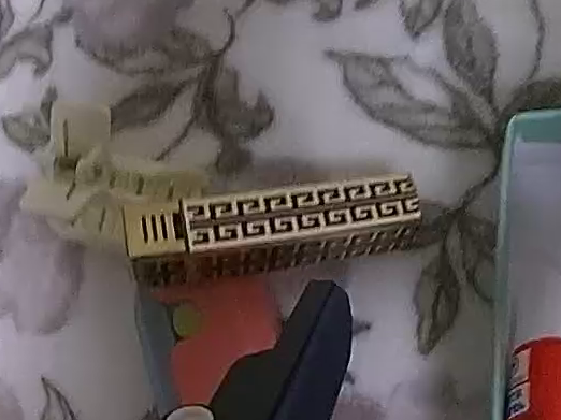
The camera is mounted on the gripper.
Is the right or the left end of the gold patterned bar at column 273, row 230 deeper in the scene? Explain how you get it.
Ends: left column 127, row 252; right column 420, row 206
Axis, right to left (right, down, forward): [-0.97, 0.15, -0.18]
Result: The right end.
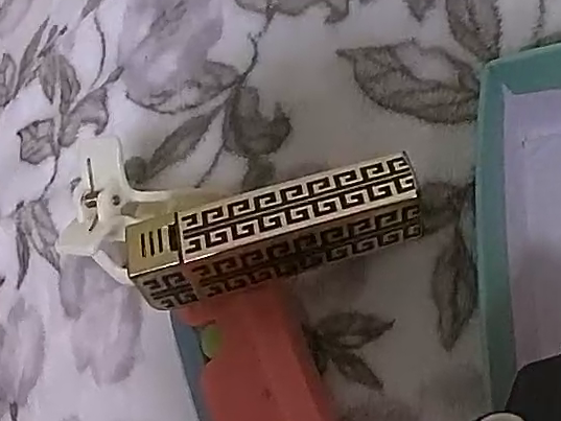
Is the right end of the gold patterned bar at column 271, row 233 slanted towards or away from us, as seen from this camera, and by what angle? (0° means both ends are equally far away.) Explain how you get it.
Ends: right column 419, row 191; left column 128, row 274
Axis, left to right (right, down, forward): [0.96, -0.26, -0.04]
Result: 4° towards us.
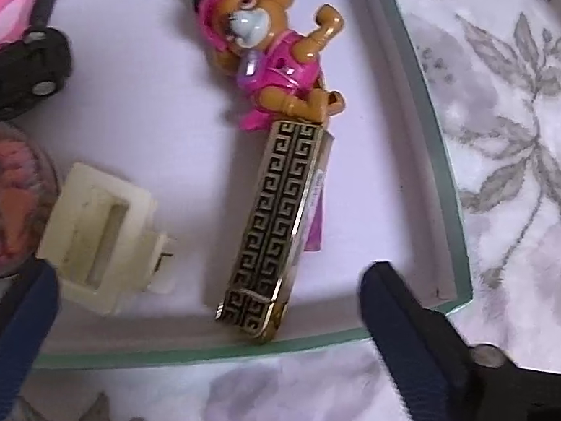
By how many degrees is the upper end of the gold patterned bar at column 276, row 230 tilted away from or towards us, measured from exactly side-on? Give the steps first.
Ends: upper column 304, row 121; lower column 245, row 338
Axis, lower to upper (right, down, forward): [0.25, -0.97, 0.04]
Result: 0°.
